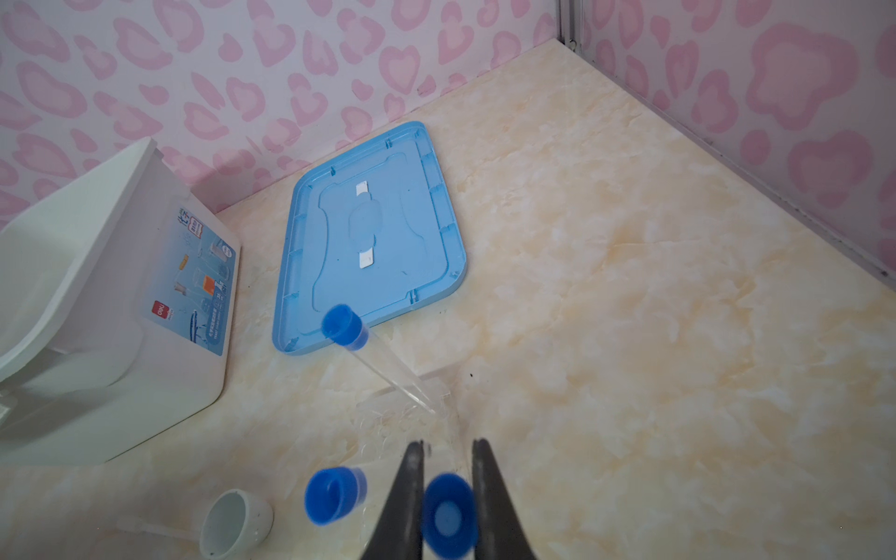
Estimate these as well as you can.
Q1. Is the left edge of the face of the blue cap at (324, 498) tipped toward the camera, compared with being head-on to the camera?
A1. no

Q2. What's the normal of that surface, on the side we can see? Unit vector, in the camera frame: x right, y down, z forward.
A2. (-0.13, -0.53, -0.84)

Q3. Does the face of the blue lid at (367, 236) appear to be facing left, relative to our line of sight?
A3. yes

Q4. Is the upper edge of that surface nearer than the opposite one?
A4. no

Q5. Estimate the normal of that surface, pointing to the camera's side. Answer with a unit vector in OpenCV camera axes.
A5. (-0.32, -0.53, -0.78)

